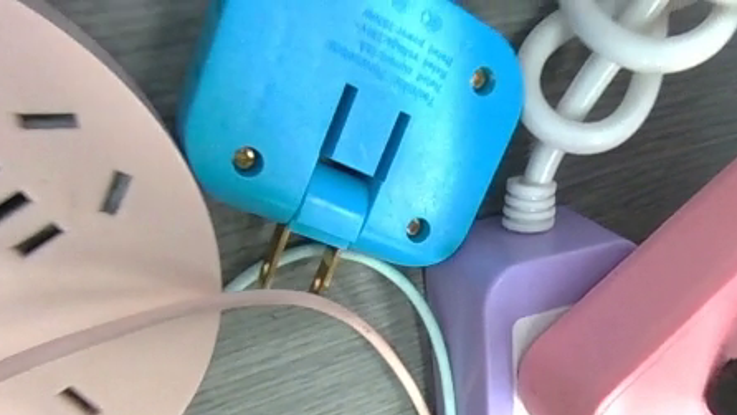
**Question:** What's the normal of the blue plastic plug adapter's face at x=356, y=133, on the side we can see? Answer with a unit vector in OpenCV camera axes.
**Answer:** (0.30, 0.26, -0.92)

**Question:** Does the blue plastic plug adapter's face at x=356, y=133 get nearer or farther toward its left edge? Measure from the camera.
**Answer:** Nearer.

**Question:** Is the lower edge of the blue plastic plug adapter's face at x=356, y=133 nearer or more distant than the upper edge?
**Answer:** More distant.

